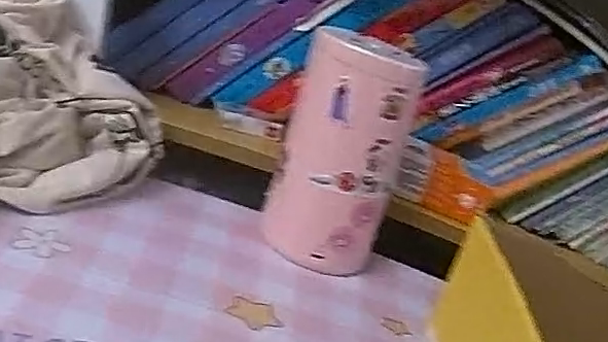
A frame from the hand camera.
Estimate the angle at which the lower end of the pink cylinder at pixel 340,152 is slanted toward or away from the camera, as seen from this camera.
16 degrees away

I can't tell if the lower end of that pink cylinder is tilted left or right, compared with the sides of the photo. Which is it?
Left

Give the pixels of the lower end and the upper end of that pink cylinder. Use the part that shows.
304,266 and 372,38

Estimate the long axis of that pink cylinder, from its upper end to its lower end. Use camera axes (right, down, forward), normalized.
x=-0.29, y=0.91, z=0.30

